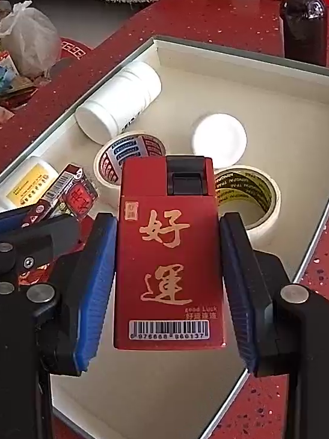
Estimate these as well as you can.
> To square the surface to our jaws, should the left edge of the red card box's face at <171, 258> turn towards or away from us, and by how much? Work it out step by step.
Normal (right, down, forward): (-0.01, -0.39, -0.92)
Line between the fingertips: (1.00, 0.00, -0.01)
Result: 0 degrees.
